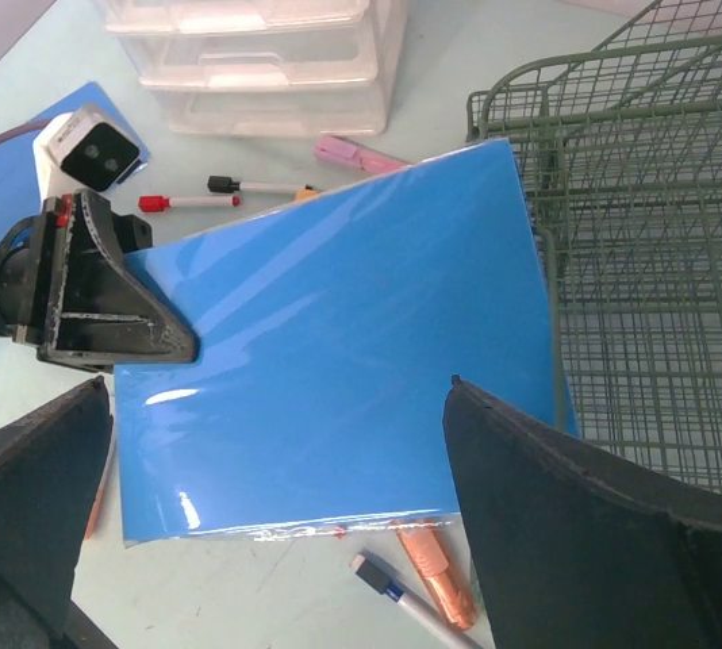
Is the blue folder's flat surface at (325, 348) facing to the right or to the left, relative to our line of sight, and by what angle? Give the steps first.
Normal (right, down, forward): x=-0.26, y=-0.21, z=-0.94
Result: to the left by 19 deg
